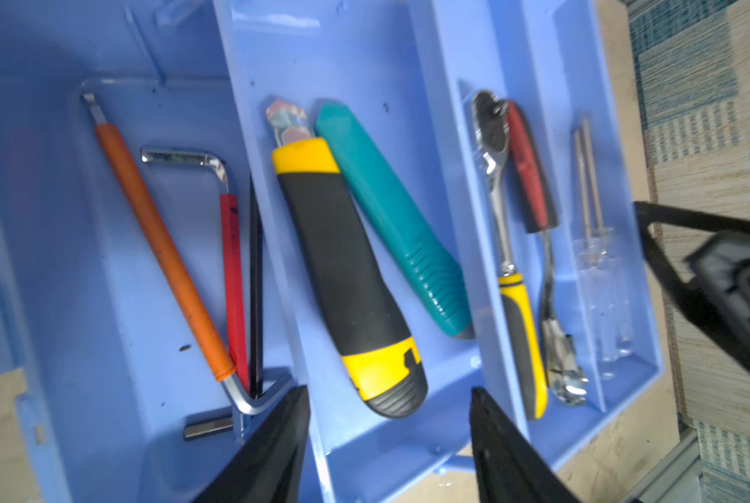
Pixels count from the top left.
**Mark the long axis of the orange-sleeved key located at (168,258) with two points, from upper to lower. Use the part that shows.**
(98,114) and (227,378)

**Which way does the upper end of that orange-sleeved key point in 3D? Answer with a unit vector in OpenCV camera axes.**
(-0.39, -0.91, -0.12)

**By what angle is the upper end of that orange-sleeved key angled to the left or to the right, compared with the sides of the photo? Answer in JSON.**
{"direction": "left", "degrees": 26}

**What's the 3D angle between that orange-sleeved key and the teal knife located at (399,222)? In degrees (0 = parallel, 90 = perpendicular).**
12 degrees.

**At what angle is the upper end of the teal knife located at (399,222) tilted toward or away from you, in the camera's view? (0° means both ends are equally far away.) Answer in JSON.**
{"direction": "toward", "degrees": 8}

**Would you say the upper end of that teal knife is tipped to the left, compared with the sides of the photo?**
Yes.

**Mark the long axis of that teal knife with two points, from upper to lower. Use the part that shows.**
(325,104) and (470,335)

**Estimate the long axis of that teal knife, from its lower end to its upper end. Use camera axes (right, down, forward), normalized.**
(-0.57, -0.81, -0.15)

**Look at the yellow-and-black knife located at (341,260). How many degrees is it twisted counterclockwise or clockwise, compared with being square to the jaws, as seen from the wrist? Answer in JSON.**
{"direction": "CCW", "degrees": 24}

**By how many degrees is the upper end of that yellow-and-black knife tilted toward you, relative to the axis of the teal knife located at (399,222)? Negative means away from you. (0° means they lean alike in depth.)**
-4

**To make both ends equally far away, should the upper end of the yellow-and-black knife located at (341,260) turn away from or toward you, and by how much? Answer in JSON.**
{"turn": "away", "degrees": 2}

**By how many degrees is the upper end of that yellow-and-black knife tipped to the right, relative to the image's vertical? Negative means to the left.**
-21

